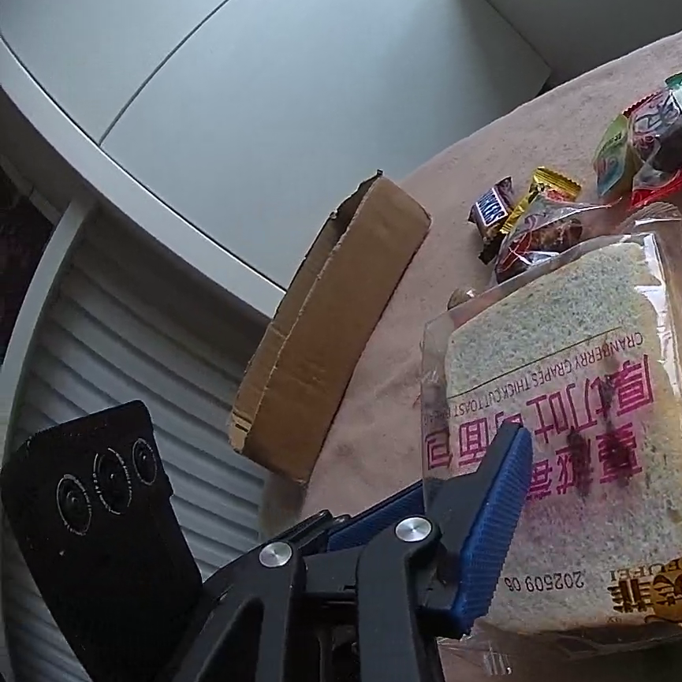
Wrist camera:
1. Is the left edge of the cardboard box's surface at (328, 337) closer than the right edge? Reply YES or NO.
YES
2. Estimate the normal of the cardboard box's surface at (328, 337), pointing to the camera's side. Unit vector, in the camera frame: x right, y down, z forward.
x=0.37, y=0.09, z=-0.92
